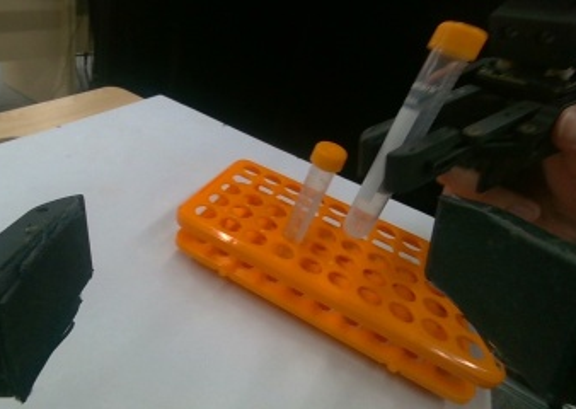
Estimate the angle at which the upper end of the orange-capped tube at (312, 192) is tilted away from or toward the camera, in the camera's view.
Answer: Toward the camera by 36 degrees.
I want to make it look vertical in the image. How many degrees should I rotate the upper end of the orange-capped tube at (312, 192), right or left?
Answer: Turn it left by 23 degrees.
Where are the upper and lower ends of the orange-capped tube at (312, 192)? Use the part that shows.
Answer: (333, 142) and (291, 240)
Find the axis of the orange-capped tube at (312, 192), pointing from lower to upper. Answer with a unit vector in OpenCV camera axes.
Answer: (0.28, -0.74, -0.62)
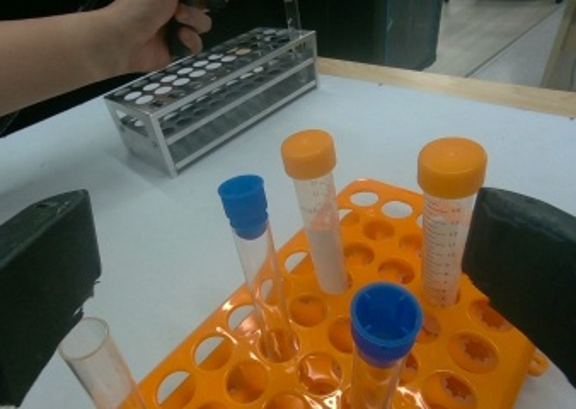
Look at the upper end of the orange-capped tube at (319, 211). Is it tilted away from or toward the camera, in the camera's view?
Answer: Toward the camera.
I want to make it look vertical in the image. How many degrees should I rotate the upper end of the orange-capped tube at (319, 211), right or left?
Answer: Turn it right by 10 degrees.
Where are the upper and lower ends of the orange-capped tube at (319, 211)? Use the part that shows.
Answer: (304, 130) and (334, 294)
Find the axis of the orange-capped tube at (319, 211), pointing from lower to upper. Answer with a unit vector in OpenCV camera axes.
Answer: (-0.19, -0.77, -0.62)
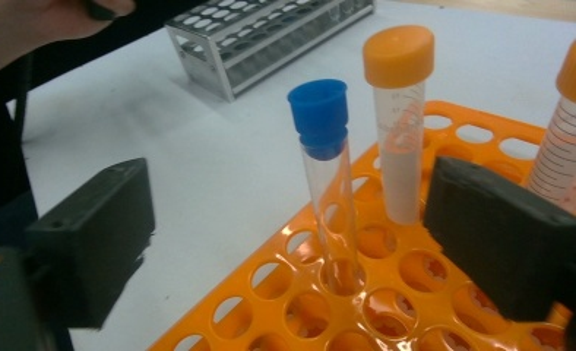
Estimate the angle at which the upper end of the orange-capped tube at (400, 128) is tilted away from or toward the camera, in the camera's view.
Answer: Toward the camera by 42 degrees.
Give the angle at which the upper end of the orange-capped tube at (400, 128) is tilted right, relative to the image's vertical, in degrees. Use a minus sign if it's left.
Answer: -1
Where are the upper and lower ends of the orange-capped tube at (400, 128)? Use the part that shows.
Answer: (398, 26) and (402, 224)
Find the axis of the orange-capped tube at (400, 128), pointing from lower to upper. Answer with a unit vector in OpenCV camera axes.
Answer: (-0.25, -0.69, -0.68)
